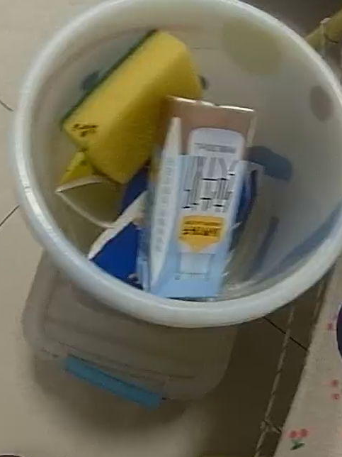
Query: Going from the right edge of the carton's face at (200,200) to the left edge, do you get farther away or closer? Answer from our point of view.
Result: closer
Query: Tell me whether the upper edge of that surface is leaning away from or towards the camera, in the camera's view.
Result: towards
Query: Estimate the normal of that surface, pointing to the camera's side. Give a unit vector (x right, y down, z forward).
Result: (0.28, 0.36, -0.89)
